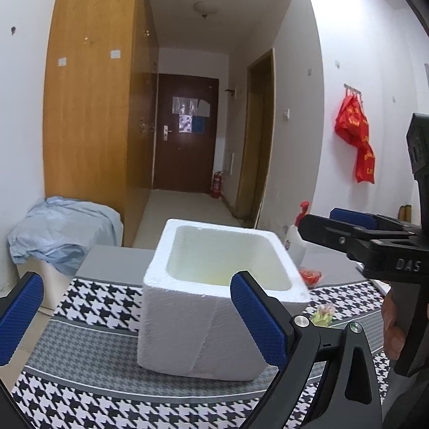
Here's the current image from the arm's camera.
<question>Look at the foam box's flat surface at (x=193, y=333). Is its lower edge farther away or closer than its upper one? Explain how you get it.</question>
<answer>Normal (right, down, forward): (0.06, 0.34, -0.94)
Result: farther away</answer>
